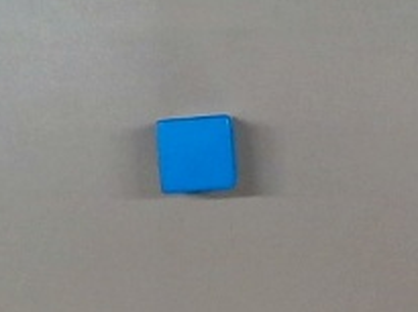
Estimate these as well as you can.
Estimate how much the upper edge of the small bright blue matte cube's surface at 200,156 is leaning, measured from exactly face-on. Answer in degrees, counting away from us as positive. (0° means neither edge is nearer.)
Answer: -3
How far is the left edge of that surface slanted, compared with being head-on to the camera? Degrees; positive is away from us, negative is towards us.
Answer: 5
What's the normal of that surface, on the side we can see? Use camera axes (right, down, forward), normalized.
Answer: x=-0.07, y=0.05, z=-1.00
